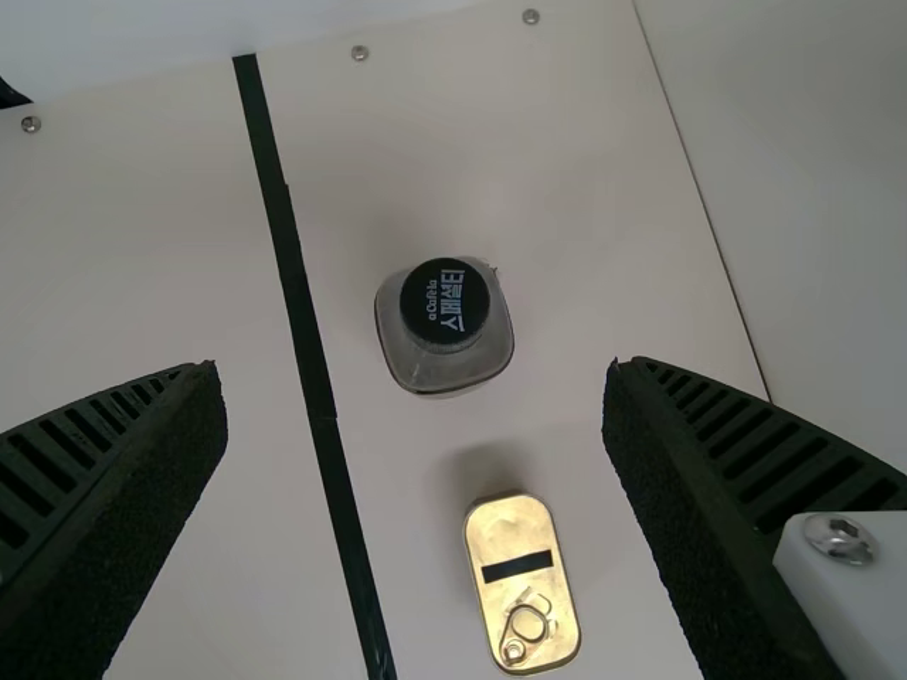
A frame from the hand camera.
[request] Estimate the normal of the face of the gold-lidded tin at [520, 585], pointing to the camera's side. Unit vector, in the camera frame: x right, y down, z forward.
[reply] x=-0.01, y=-0.15, z=-0.99
